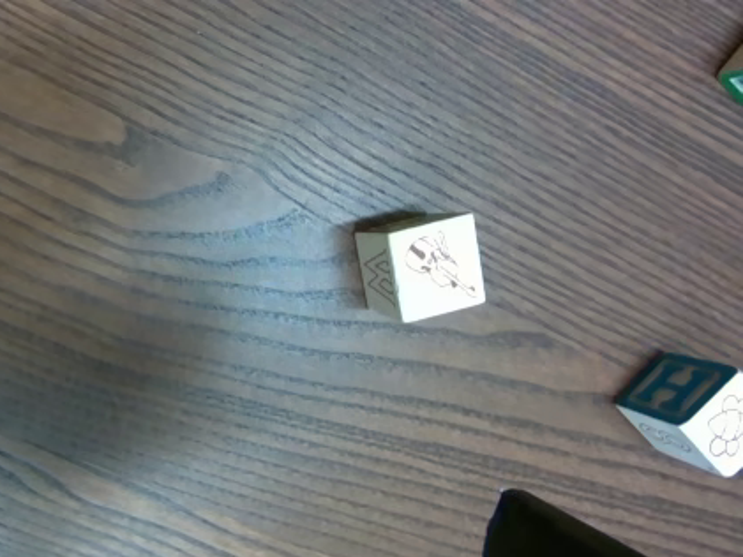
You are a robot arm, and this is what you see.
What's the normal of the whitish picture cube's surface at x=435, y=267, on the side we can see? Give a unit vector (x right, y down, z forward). [0.39, 0.07, -0.92]
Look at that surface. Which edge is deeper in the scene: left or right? The right edge.
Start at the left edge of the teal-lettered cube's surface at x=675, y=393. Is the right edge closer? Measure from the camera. Yep.
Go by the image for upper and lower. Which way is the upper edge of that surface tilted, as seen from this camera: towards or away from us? Away from us.
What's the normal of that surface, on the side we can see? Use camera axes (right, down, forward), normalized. [-0.59, -0.70, -0.40]
